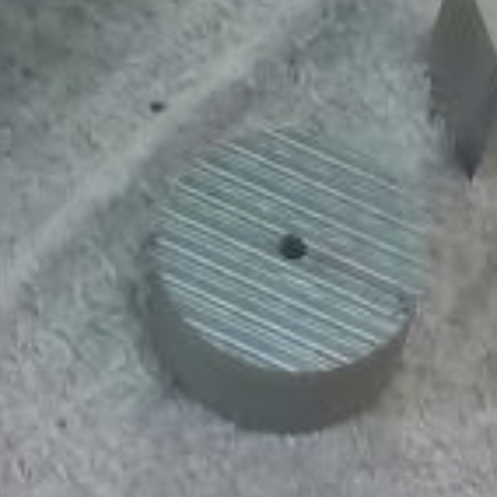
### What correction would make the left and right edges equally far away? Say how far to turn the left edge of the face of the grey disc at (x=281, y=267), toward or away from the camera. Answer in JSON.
{"turn": "away", "degrees": 6}

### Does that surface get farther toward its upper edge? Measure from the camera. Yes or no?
Yes.

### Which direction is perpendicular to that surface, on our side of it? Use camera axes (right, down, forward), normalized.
[0.08, -0.45, -0.89]

